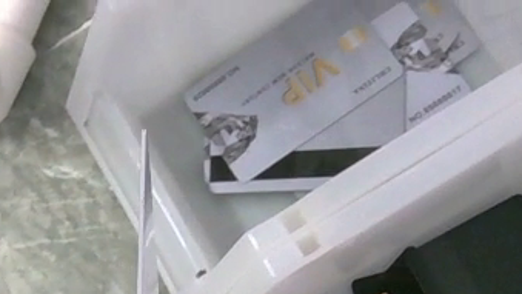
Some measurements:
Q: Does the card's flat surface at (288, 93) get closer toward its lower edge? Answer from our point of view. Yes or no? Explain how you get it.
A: Normal (right, down, forward): (-0.12, -0.37, -0.92)
Result: Yes.
